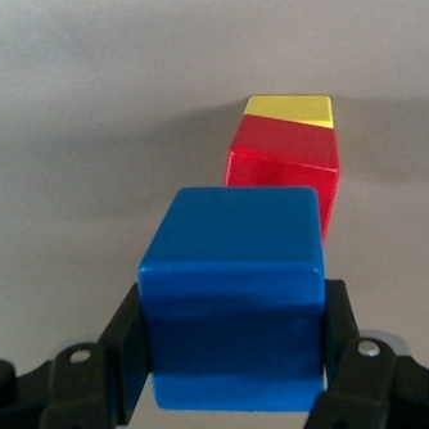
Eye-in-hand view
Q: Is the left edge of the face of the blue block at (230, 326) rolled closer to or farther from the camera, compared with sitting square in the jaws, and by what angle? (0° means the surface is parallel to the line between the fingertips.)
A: 3 deg farther
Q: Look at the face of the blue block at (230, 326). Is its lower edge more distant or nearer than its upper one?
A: more distant
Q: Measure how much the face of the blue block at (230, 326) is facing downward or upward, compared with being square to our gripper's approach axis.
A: 7 deg down
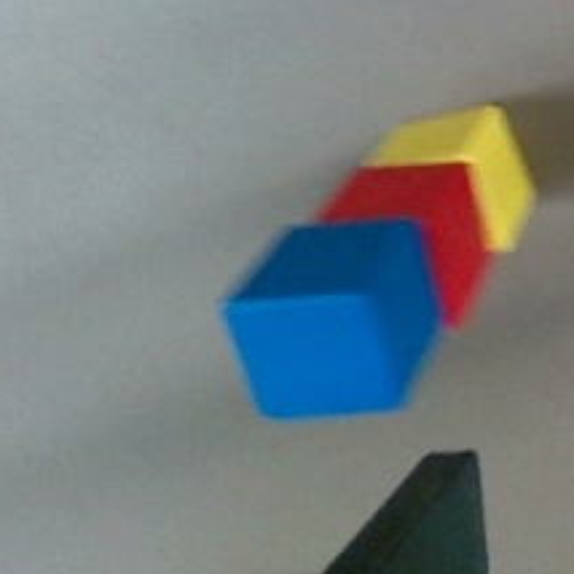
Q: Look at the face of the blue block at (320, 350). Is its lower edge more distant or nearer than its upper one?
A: more distant
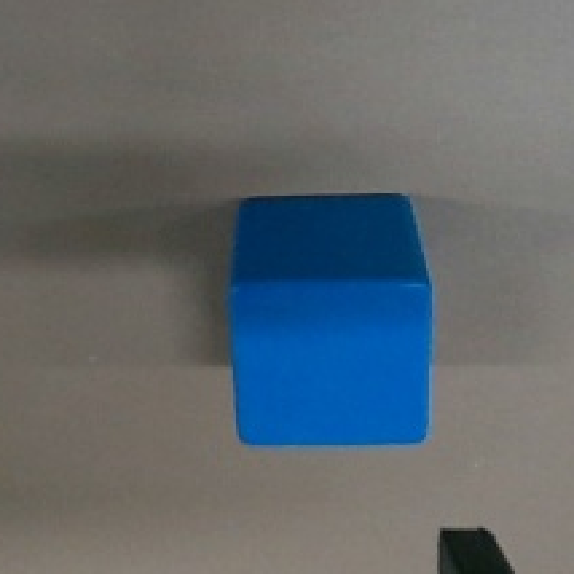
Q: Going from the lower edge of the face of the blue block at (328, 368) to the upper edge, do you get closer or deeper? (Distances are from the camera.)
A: closer
